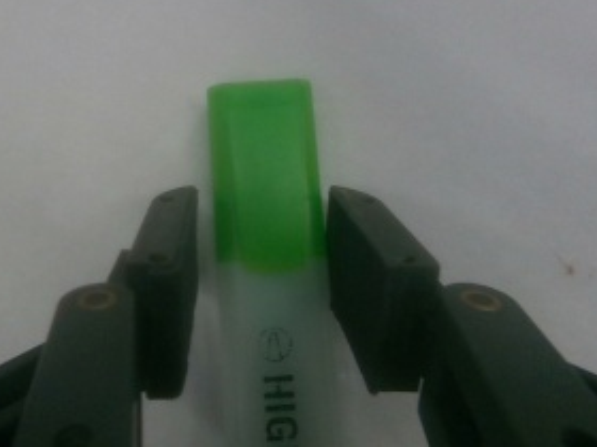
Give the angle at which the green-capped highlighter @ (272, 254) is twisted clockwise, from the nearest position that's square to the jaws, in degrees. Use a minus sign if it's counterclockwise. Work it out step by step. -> Ends: upper (262, 81); lower (283, 446)
Axis, lower to upper (right, down, forward): (-0.06, -1.00, 0.05)
Fingers: (-0.16, -0.36, 0.92)
Result: -3
